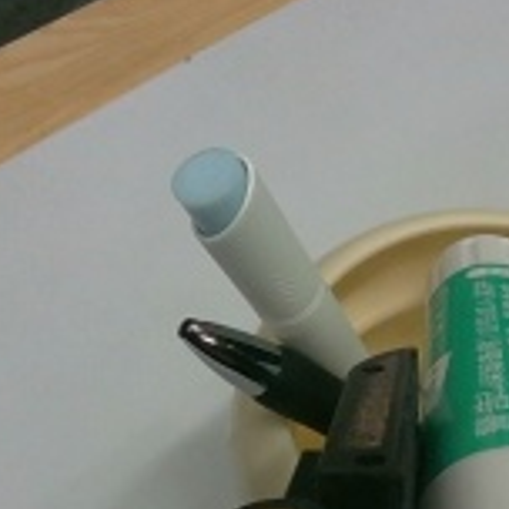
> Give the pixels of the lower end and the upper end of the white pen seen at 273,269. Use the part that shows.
347,373 and 193,156
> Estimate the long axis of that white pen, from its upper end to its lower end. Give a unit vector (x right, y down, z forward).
[0.44, 0.62, 0.65]
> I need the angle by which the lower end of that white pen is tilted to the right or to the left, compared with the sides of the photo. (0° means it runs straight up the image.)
right by 35 deg
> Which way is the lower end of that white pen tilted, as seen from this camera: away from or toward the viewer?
away
